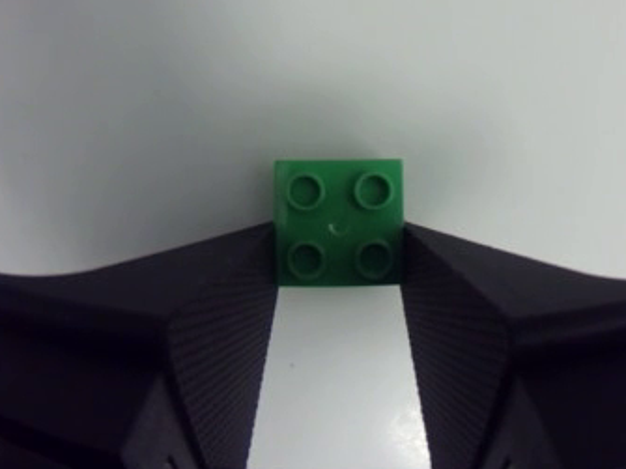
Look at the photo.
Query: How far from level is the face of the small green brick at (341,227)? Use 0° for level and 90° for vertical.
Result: 7 degrees
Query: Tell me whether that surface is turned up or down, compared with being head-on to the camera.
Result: down
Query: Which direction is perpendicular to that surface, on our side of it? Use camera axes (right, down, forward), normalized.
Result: x=-0.05, y=0.16, z=-0.99
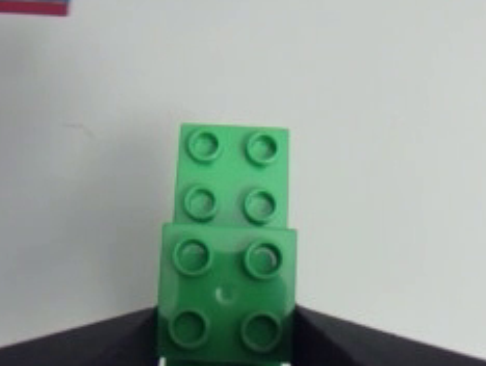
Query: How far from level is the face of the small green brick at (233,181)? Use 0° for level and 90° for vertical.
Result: 7 degrees
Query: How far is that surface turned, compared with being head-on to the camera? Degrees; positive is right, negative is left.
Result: 0
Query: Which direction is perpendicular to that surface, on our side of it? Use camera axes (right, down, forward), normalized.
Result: x=0.02, y=-0.30, z=-0.95
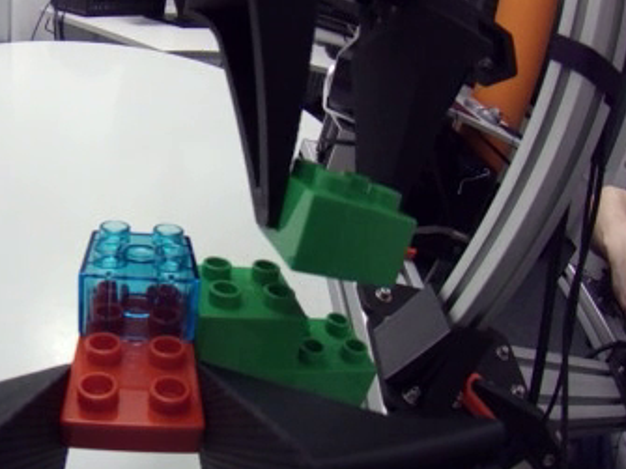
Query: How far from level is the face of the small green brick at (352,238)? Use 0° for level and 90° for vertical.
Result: 69 degrees
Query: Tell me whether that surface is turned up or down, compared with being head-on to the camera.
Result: down
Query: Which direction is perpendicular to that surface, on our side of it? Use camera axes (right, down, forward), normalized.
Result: x=0.36, y=0.28, z=-0.89
